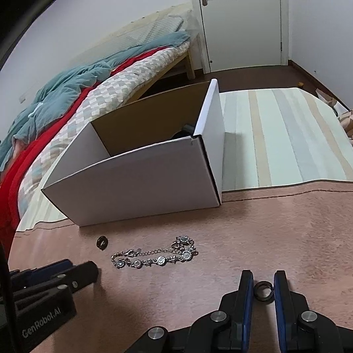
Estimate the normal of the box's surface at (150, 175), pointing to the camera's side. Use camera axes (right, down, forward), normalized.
[-0.16, 0.70, -0.70]
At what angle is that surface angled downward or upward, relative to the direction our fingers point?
44 degrees down.
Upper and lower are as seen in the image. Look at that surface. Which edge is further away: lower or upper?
Lower.
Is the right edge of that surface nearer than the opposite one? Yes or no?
Yes.
